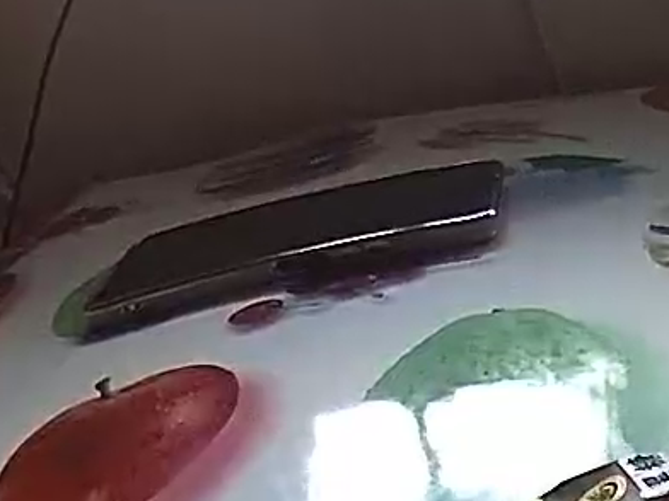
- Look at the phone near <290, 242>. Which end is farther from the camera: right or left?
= left
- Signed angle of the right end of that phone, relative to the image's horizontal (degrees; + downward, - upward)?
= -12
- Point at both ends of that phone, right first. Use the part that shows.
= <508, 205> and <76, 298>
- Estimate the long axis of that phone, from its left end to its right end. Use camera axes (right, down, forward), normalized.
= x=0.96, y=-0.15, z=-0.26
